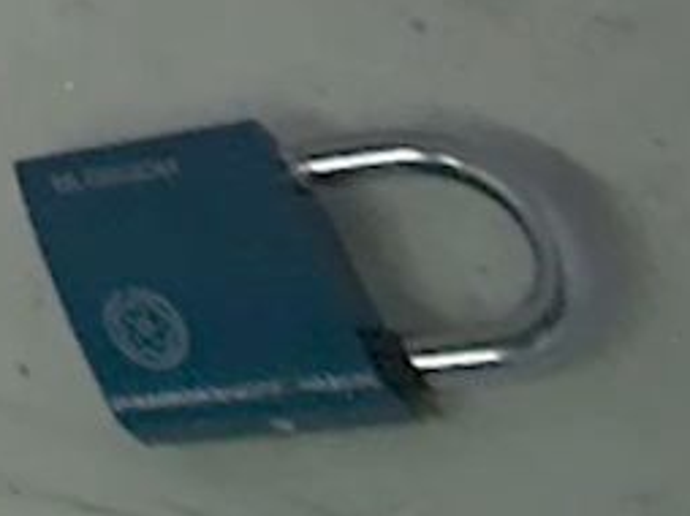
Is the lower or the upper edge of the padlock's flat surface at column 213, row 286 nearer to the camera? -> The lower edge
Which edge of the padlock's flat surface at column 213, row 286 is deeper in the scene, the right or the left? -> The left edge
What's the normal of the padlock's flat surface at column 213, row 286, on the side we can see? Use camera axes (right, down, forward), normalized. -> [-0.31, -0.37, -0.88]
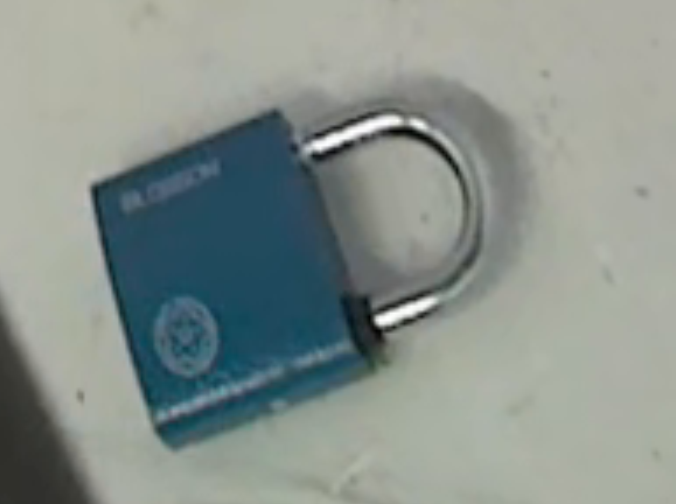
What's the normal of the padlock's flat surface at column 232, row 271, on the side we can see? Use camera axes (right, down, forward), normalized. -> [-0.26, -0.31, -0.91]
